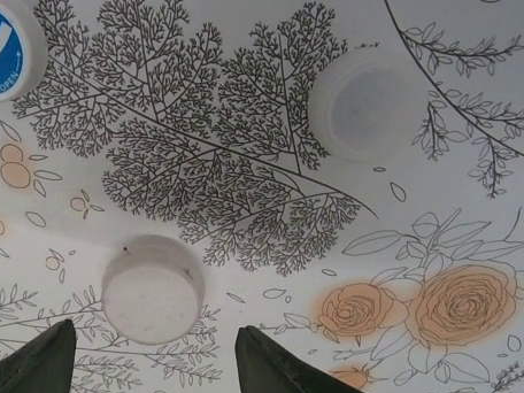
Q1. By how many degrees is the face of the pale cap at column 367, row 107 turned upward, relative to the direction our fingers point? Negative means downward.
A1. 19

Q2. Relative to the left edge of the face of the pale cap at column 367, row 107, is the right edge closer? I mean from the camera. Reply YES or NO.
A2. NO

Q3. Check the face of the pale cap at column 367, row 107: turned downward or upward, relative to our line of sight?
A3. Down.

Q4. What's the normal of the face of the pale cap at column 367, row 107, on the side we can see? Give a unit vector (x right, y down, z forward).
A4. [0.13, 0.36, -0.93]

